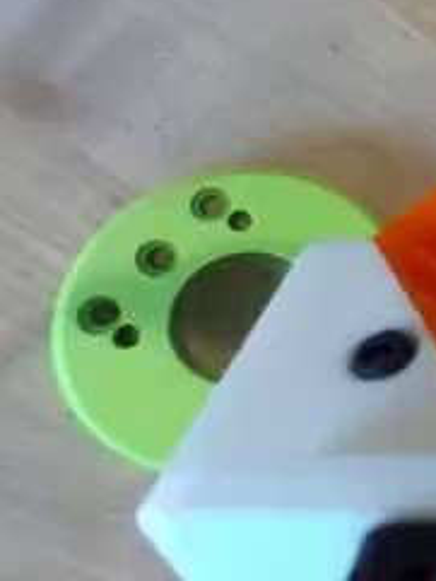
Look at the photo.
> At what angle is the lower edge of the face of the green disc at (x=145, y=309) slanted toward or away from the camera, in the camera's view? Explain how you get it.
Normal (right, down, forward): [-0.04, -0.06, -1.00]
Result: Toward by 3 degrees
